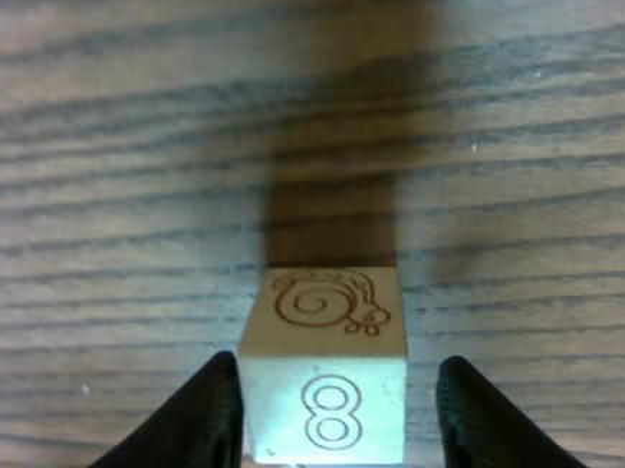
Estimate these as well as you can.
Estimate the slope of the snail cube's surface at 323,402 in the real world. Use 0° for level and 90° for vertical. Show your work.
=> Normal (right, down, forward): (-0.10, 0.36, -0.93)
Up: (-0.09, 0.45, -0.89)
Result: 5°
